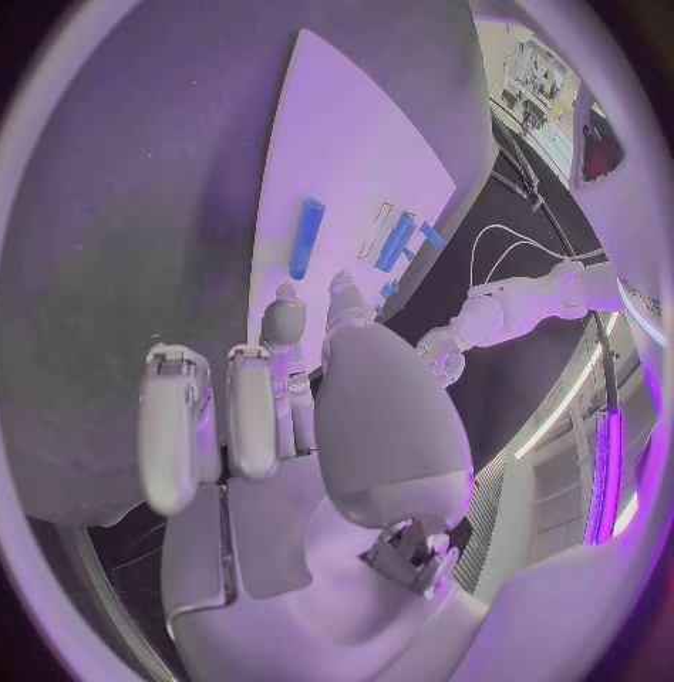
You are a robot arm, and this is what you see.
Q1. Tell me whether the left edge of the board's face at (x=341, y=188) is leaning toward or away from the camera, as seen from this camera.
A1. Toward

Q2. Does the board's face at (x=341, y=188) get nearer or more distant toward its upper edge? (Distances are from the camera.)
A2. Nearer

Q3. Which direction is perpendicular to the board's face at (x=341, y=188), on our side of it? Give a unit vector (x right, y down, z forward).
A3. x=0.64, y=0.72, z=-0.26

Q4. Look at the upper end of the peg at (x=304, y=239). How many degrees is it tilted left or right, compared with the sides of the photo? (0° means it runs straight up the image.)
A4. 15° right

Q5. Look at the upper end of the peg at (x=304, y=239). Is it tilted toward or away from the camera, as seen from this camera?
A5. Toward

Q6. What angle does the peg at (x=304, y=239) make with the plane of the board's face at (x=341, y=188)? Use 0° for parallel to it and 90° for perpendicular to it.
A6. 1°

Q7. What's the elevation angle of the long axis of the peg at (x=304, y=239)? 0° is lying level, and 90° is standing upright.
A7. 0°

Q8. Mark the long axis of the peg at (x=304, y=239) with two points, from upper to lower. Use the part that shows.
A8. (x=315, y=199) and (x=294, y=279)

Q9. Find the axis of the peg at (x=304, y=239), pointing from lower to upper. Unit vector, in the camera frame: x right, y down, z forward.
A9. x=0.38, y=-0.57, z=-0.73

